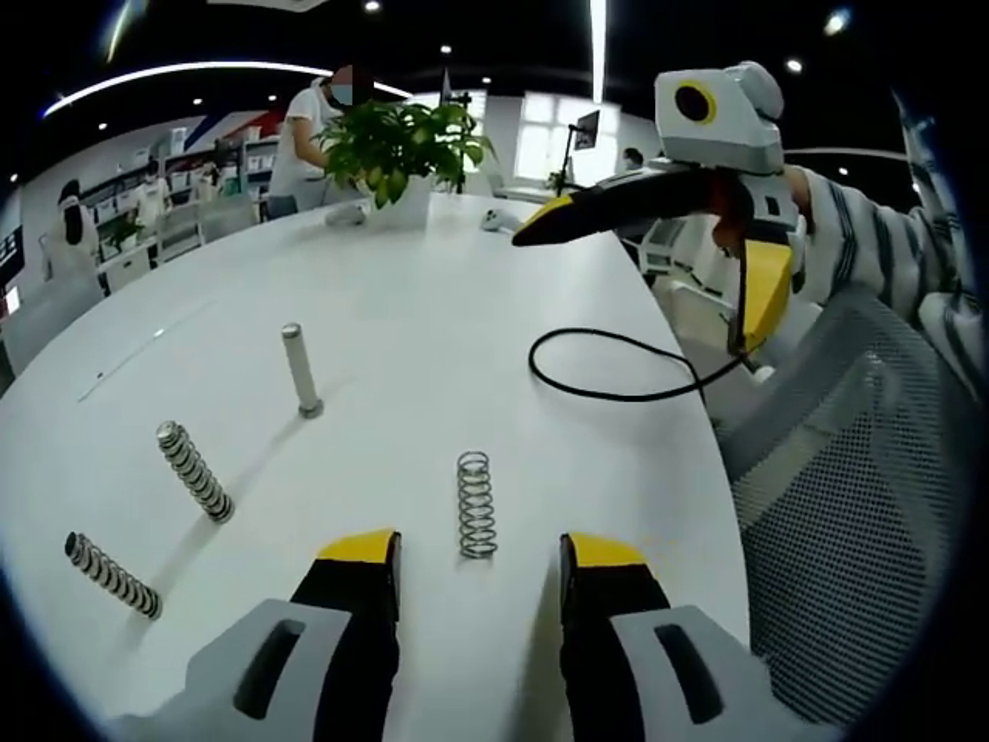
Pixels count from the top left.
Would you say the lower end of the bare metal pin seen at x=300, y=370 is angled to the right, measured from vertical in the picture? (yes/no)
yes
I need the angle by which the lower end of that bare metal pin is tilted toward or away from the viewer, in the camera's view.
33 deg away
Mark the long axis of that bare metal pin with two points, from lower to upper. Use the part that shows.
x=314, y=416 and x=289, y=323
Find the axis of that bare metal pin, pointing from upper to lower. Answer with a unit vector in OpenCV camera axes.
[-0.11, 0.81, 0.58]
